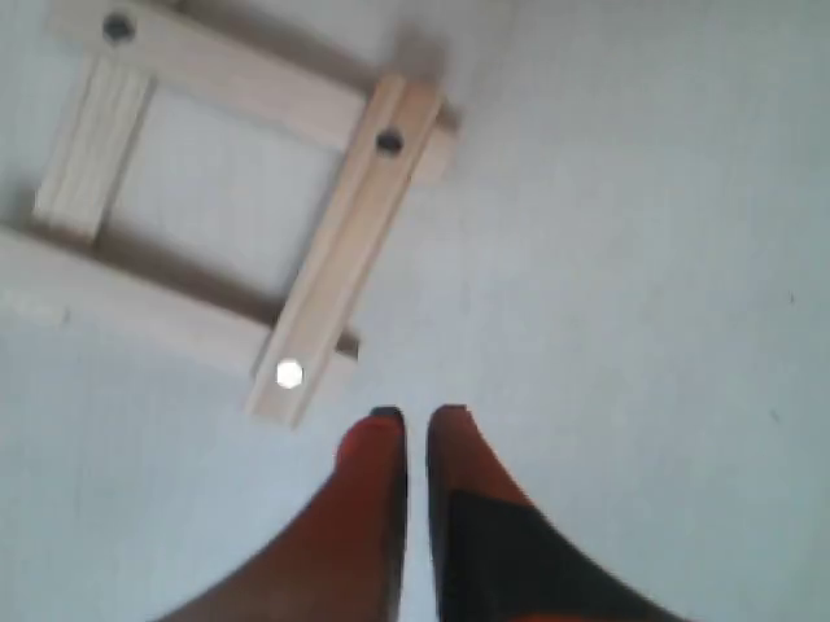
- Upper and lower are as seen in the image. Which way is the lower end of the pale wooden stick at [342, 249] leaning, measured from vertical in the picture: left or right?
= left
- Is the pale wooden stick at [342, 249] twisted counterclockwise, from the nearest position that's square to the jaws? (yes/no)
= no
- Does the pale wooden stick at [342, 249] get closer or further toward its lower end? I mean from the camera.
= further
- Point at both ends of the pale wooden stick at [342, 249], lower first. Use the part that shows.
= [273, 420] and [411, 78]
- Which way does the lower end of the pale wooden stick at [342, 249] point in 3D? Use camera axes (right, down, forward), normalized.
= (-0.39, 0.87, 0.29)
